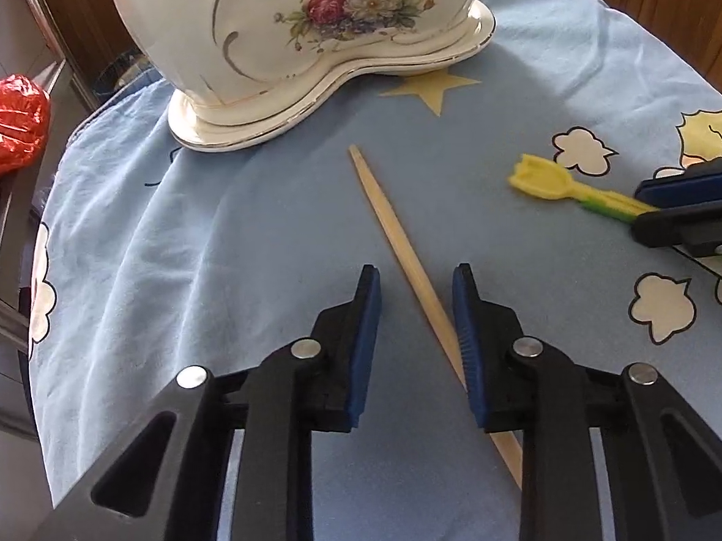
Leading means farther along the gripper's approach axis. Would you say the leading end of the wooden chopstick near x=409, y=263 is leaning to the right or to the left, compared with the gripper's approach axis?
Left
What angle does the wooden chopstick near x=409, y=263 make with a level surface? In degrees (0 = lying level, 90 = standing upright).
0 degrees
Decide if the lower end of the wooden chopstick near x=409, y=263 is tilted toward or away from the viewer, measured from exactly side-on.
Toward
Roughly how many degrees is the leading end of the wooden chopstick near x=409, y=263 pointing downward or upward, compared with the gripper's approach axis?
Up by 36 degrees
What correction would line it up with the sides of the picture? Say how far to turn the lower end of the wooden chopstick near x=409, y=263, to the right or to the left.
Turn it left by 27 degrees
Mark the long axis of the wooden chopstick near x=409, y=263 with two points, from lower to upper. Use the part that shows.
x=469, y=380 and x=352, y=145
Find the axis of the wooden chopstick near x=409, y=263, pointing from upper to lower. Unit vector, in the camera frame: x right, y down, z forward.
(0.34, 0.83, -0.45)
